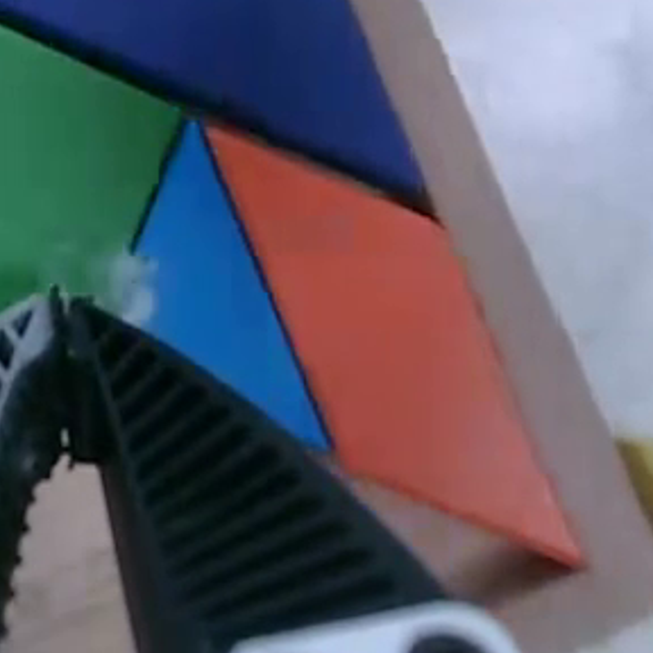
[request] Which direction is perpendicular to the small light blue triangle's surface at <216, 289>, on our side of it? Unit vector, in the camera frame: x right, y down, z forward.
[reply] [0.26, 0.09, -0.96]
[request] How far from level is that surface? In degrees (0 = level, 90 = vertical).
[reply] 1 degree
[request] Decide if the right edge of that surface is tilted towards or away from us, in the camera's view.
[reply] away
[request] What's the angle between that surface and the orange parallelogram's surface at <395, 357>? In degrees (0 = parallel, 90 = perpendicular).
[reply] 1 degree
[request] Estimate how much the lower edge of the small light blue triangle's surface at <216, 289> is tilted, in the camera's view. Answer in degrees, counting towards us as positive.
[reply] -3
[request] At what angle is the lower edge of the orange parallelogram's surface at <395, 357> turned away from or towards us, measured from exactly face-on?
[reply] away by 7 degrees
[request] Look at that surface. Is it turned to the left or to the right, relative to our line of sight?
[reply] right
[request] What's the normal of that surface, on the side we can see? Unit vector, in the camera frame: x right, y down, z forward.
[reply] [0.27, 0.08, -0.96]
